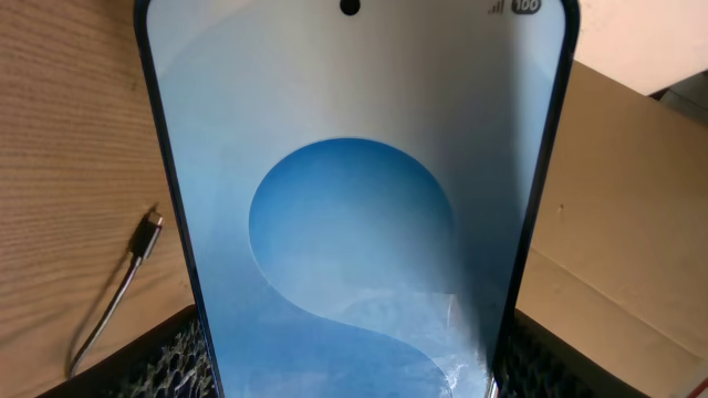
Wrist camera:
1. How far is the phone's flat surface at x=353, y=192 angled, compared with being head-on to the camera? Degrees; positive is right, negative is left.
-4
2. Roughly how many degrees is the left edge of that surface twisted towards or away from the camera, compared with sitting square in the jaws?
away by 3 degrees
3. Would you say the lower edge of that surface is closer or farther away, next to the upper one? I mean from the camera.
farther away
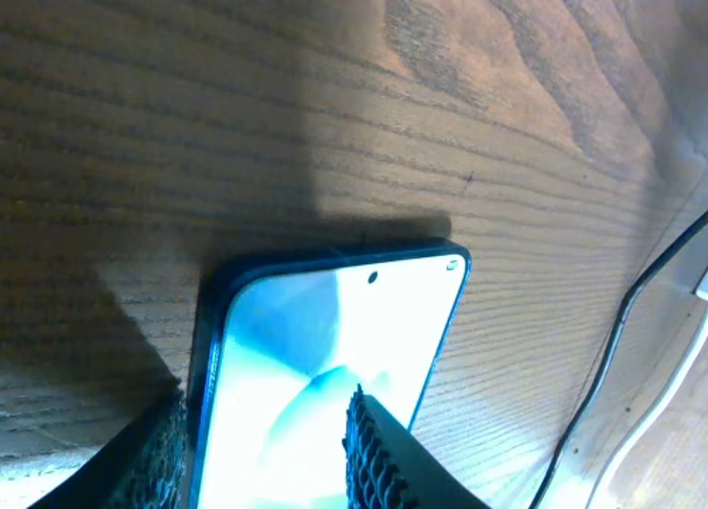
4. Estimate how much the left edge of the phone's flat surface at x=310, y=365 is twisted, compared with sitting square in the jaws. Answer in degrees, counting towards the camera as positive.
31
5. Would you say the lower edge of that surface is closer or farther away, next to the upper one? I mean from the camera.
farther away
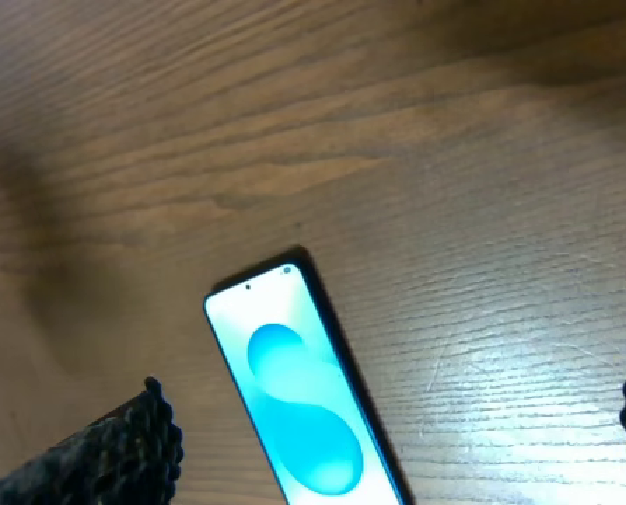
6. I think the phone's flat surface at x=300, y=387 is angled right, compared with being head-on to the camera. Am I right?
no
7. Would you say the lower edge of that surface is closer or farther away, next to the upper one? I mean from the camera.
farther away
